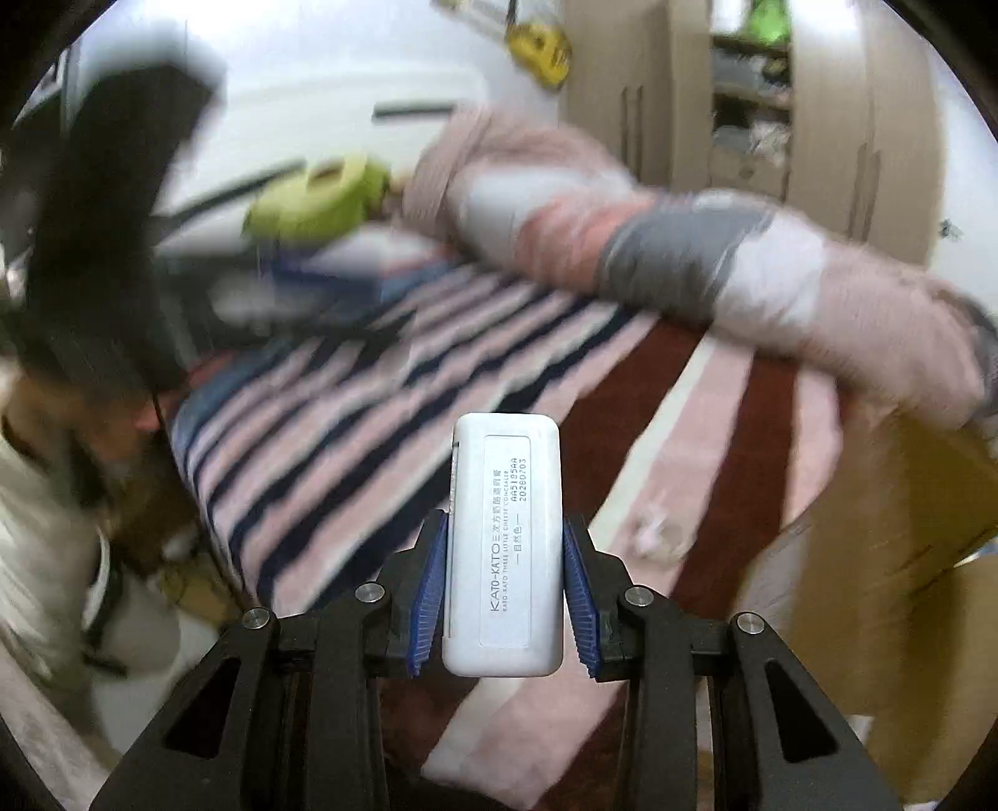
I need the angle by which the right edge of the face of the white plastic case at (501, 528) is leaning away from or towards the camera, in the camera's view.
0°
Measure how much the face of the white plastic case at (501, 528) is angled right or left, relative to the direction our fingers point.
left by 1°
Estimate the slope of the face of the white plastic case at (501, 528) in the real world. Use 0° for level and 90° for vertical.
17°
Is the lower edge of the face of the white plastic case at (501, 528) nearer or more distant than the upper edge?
nearer
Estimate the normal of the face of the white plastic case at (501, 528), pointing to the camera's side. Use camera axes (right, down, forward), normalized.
x=0.00, y=-0.54, z=-0.84
